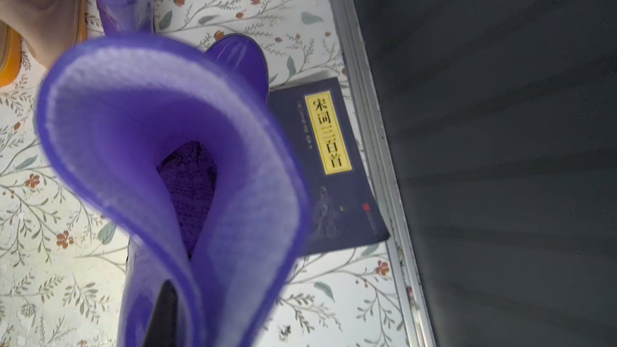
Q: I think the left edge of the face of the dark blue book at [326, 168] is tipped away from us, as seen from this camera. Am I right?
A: No
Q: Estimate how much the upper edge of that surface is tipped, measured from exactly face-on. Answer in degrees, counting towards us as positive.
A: -8
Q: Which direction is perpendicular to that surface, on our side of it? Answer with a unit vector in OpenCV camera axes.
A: x=0.27, y=-0.11, z=-0.96
